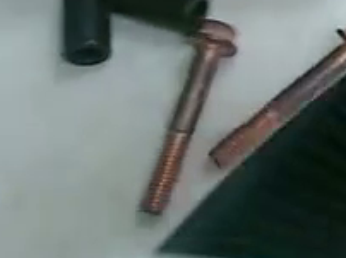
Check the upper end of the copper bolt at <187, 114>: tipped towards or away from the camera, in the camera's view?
away from the camera

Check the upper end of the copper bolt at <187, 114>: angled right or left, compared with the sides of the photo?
right

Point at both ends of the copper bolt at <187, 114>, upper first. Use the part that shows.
<222, 22> and <150, 213>

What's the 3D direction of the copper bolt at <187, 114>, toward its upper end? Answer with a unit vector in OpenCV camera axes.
[0.29, -0.94, 0.19]

